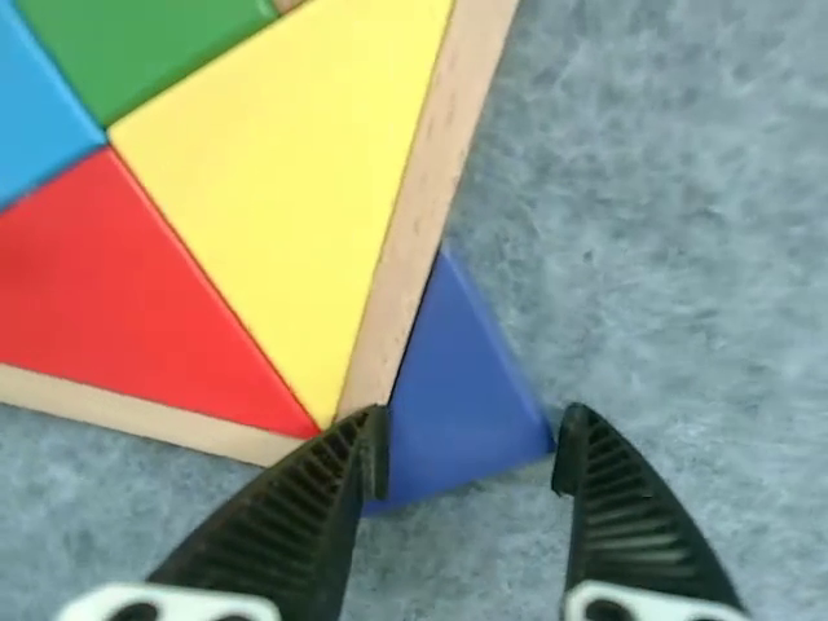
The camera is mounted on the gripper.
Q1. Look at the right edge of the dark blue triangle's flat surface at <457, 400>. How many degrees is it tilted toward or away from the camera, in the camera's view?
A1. 0 deg

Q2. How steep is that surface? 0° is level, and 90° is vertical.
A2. 1 deg

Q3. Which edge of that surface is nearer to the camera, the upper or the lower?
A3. Upper

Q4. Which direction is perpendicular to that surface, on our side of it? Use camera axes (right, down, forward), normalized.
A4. x=-0.07, y=0.39, z=-0.92

